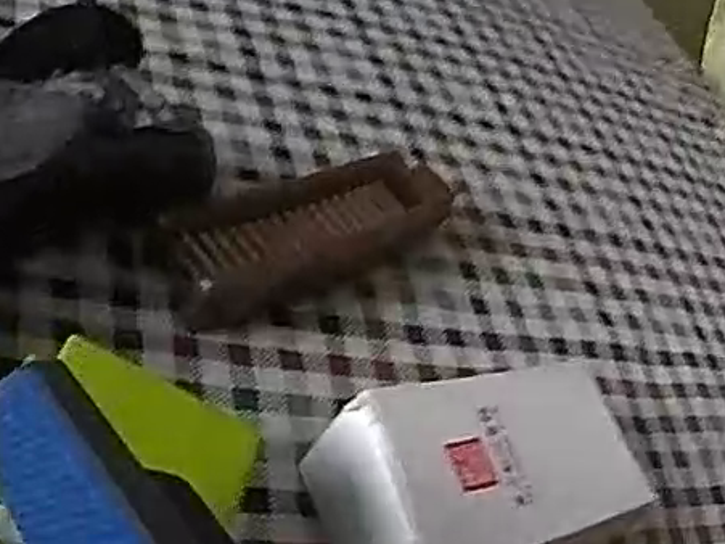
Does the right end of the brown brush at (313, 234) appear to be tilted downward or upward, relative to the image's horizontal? up
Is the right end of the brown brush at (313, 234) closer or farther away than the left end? farther away
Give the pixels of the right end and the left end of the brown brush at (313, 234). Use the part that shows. (457, 179) and (167, 284)
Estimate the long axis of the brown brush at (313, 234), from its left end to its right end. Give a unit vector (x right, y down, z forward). [0.63, -0.23, 0.74]
